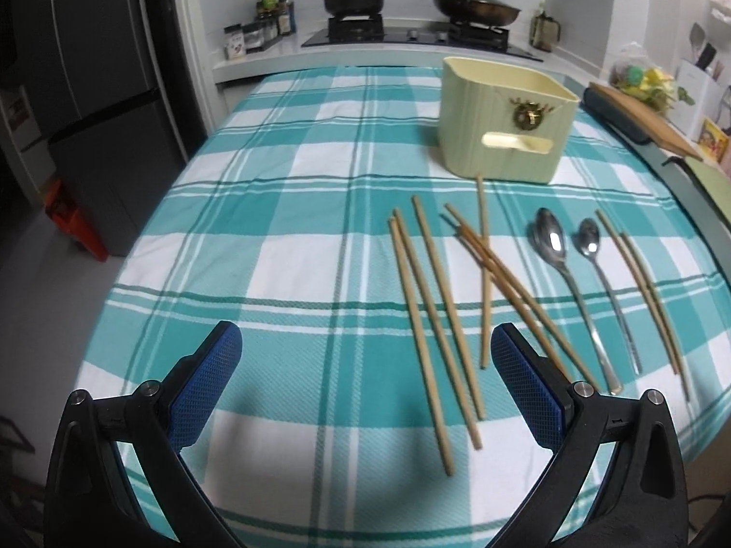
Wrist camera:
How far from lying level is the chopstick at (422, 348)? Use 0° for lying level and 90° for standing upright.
1 degree
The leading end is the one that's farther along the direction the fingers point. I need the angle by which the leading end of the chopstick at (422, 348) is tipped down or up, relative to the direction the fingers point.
31 degrees up
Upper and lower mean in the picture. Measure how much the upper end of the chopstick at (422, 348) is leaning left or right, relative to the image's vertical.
13 degrees left
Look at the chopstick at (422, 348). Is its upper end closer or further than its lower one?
further
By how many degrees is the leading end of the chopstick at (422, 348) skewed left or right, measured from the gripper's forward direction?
8 degrees left
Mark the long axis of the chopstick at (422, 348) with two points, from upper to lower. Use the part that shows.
(389, 218) and (449, 476)
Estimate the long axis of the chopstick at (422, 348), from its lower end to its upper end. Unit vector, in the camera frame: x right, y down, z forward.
(-0.12, -0.79, 0.60)
